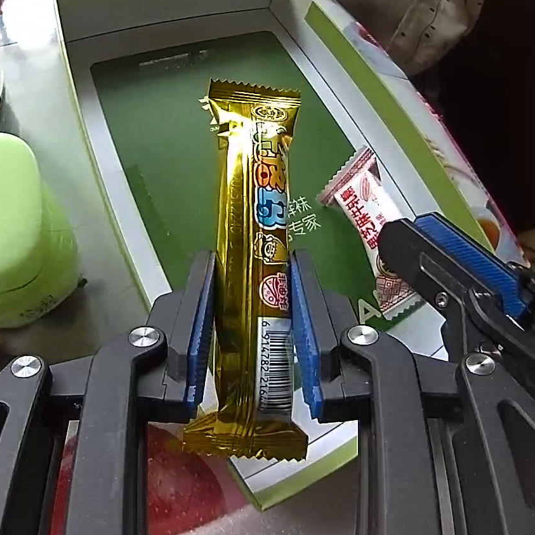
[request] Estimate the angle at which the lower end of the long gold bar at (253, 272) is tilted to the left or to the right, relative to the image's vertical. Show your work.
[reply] Ends: lower (254, 462); upper (250, 79)
Result: 1° right
